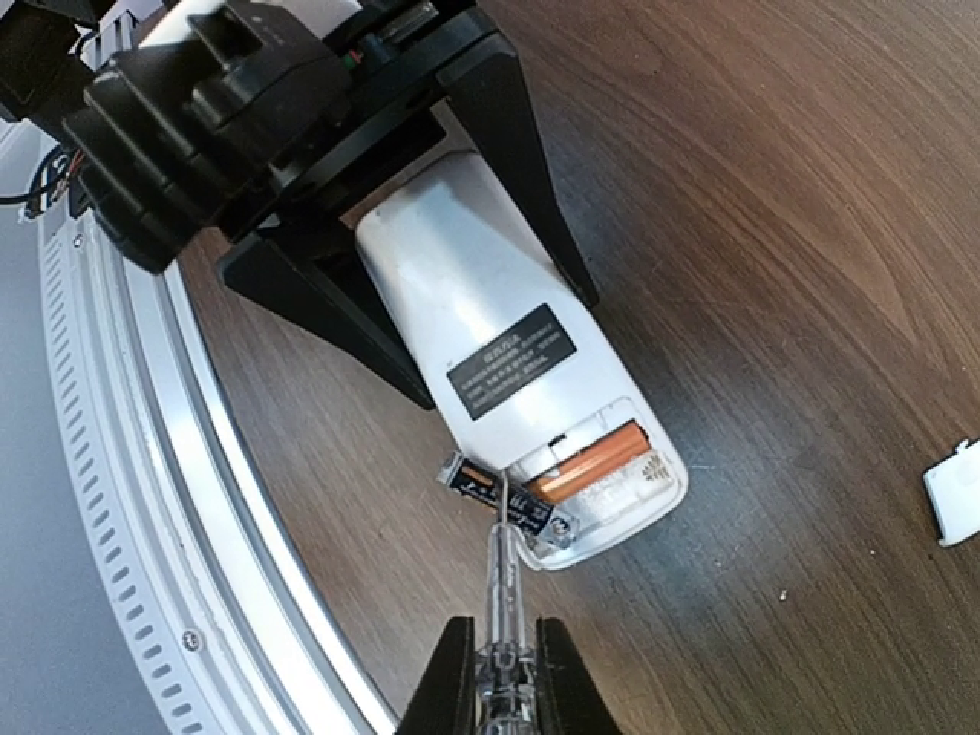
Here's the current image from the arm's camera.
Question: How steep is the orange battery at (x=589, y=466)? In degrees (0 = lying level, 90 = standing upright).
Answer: 12 deg

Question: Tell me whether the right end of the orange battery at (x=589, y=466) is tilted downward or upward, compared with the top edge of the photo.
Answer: up

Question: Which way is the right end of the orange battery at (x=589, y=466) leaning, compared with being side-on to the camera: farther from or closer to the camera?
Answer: closer

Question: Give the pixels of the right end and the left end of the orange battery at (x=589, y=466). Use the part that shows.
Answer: (x=644, y=432) and (x=534, y=498)

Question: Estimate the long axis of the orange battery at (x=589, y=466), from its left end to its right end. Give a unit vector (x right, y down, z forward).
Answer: [0.81, -0.54, -0.23]

